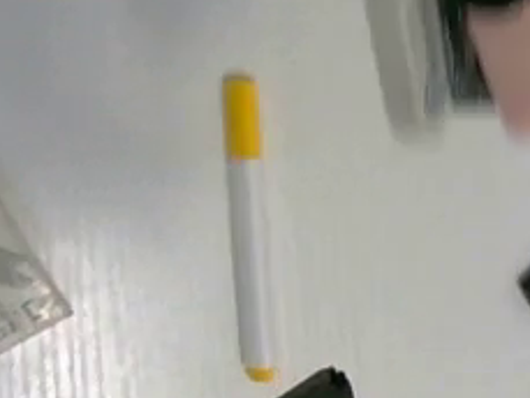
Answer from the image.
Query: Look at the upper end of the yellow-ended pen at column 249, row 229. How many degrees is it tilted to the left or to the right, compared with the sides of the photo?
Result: Left by 3°
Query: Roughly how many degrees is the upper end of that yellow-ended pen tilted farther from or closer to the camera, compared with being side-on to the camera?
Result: Closer by 11°
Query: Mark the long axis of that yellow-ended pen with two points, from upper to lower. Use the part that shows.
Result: column 240, row 75 and column 258, row 382
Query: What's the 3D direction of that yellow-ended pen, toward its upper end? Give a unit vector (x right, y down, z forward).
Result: (-0.04, -0.99, -0.15)
